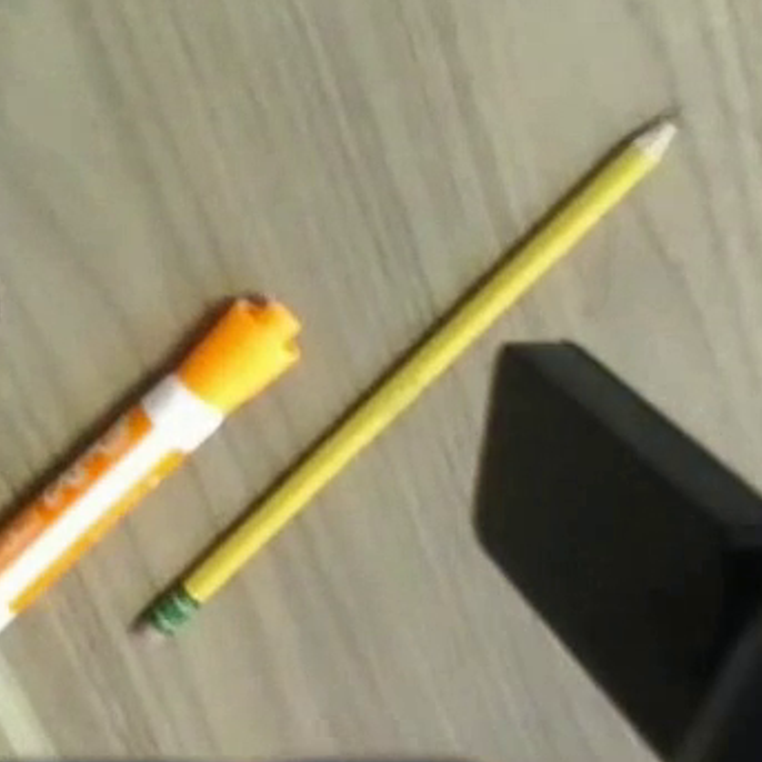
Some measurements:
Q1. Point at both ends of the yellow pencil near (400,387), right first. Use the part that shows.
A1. (673,122) and (150,630)

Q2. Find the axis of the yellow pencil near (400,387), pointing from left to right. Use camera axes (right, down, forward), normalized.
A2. (0.68, -0.71, -0.21)

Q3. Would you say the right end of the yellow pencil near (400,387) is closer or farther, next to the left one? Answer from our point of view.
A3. closer

